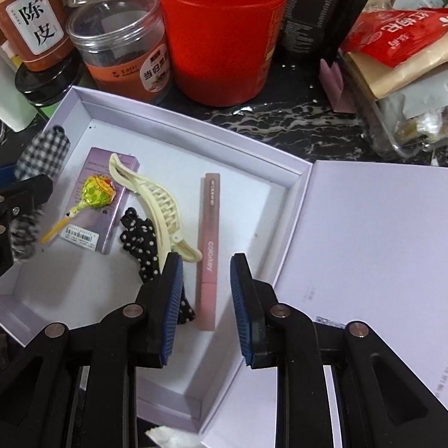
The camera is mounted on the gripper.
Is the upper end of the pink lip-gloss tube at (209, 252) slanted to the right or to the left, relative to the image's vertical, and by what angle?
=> 2 degrees to the right
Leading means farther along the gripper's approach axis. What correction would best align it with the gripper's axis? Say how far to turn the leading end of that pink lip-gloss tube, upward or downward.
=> Turn it 59 degrees downward
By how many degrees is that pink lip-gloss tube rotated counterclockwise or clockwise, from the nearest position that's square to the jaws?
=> 2 degrees clockwise
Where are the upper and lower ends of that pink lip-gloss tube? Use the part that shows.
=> (211, 173) and (206, 331)
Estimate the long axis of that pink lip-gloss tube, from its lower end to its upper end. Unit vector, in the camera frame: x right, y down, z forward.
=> (0.02, -0.99, 0.16)
